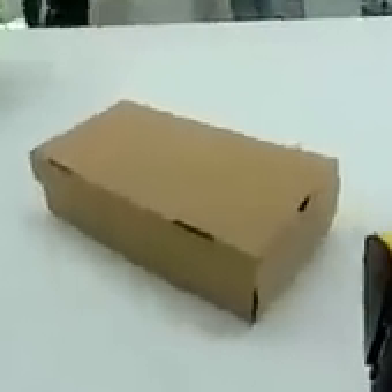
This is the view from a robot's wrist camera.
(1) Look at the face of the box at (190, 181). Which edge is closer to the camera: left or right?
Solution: the right edge
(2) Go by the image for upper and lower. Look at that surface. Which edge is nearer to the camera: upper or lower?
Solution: the lower edge
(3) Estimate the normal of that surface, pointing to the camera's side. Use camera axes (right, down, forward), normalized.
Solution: (-0.08, -0.79, -0.60)
